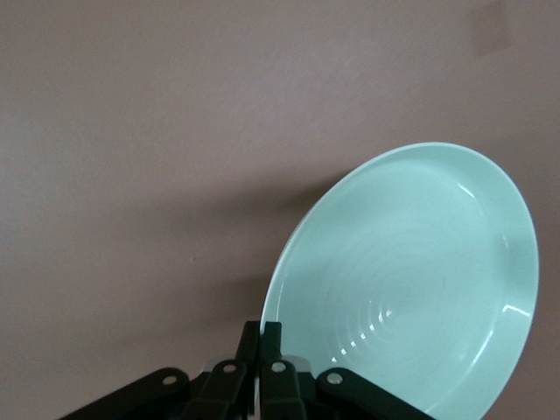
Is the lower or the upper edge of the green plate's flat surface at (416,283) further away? the lower edge
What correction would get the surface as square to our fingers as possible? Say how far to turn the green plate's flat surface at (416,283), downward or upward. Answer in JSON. {"turn": "up", "degrees": 8}
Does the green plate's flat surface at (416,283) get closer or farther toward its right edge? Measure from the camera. farther
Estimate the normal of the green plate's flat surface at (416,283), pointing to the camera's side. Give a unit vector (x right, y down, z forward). (0.16, 0.21, -0.96)
